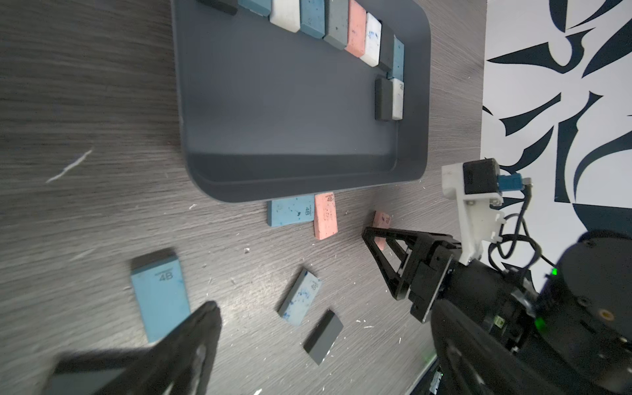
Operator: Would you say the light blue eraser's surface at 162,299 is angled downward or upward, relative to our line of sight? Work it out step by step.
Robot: Normal (right, down, forward): [0.61, 0.11, -0.78]
Result: down
